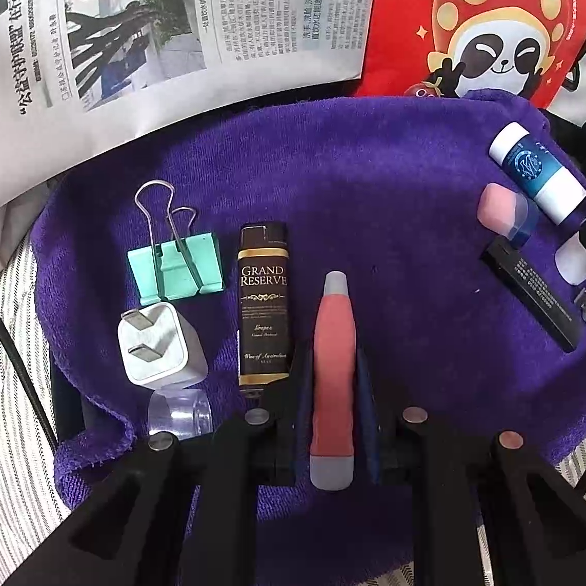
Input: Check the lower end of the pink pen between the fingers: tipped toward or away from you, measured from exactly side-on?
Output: Toward
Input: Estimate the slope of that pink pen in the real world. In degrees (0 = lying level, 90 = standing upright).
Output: 2 deg
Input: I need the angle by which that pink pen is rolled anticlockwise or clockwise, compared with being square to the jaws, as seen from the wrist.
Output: 2 deg clockwise
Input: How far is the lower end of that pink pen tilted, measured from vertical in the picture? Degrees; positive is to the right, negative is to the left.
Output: -2
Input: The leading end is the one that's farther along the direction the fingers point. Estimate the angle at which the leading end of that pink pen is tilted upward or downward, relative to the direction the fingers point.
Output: 46 deg up
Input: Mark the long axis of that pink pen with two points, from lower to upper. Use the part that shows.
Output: [329, 490] and [336, 271]
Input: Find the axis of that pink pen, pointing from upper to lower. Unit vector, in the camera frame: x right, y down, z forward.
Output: (-0.09, 0.90, -0.42)
